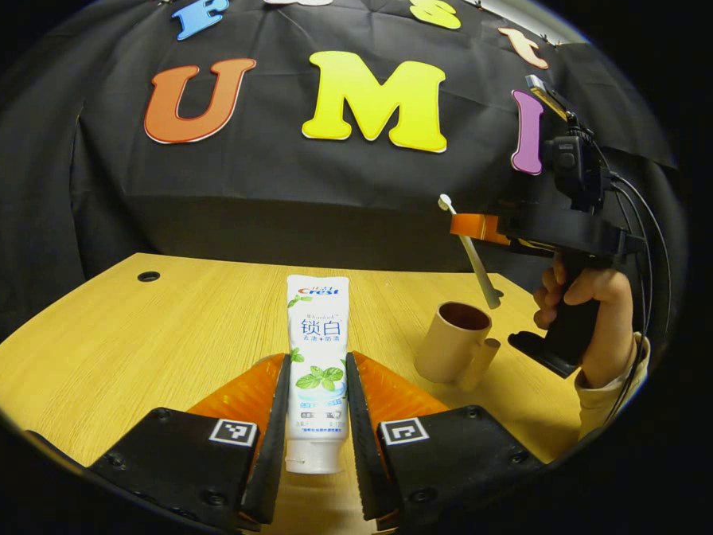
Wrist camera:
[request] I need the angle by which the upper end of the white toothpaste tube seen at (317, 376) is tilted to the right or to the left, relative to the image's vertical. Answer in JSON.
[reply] {"direction": "right", "degrees": 1}
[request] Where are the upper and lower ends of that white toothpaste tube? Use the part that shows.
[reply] (319, 275) and (316, 473)
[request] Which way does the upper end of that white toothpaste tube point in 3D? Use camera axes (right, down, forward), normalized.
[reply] (-0.05, -0.92, 0.38)
